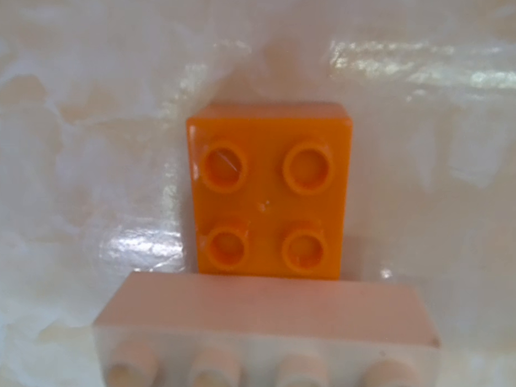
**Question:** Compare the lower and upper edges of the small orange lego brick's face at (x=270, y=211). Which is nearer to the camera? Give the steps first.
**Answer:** Normal (right, down, forward): (-0.09, 0.34, -0.94)
Result: upper

